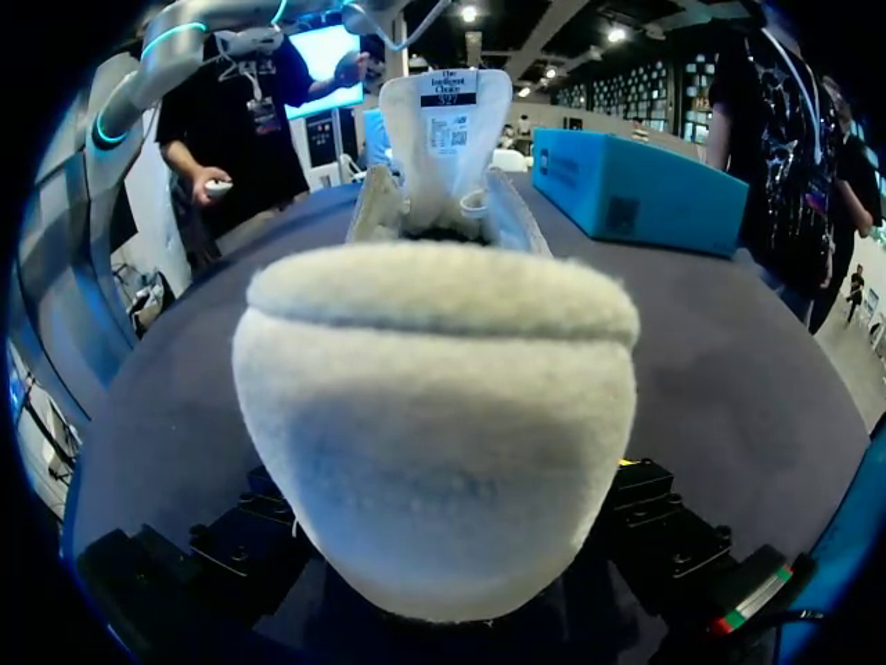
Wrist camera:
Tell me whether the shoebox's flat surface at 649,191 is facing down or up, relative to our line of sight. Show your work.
Normal (right, down, forward): (-0.04, 0.65, -0.76)
Result: down
